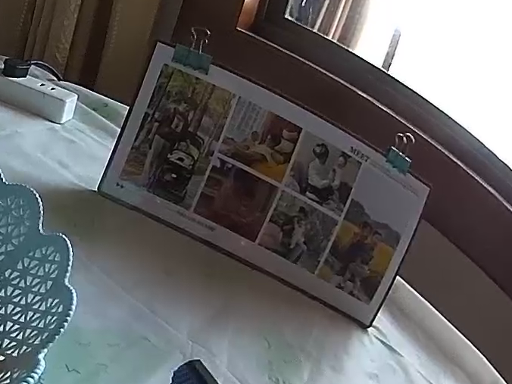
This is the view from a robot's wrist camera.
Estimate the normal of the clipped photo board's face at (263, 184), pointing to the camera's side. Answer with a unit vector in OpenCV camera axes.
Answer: [0.19, 0.08, -0.98]
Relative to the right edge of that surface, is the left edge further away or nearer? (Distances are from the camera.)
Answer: nearer
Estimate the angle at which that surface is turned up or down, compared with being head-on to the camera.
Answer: 4° down
